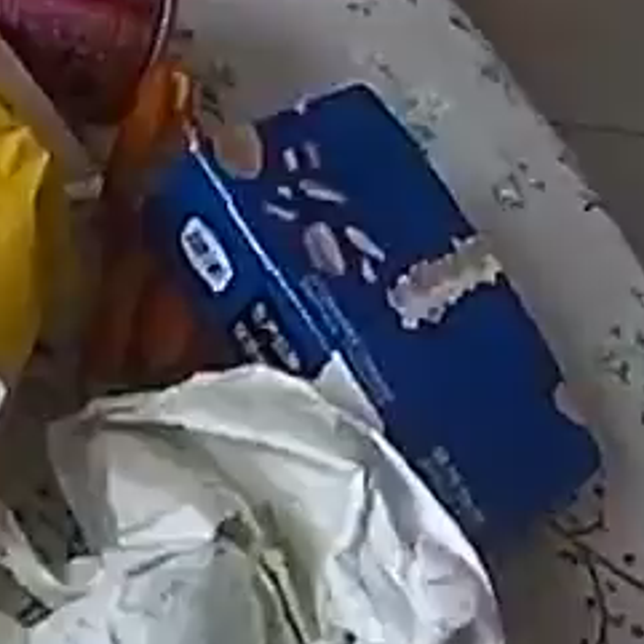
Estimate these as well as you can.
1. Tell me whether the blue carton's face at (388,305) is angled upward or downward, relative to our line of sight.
up
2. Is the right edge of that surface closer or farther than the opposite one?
farther
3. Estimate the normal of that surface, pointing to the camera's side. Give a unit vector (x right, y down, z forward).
(0.56, -0.50, -0.66)
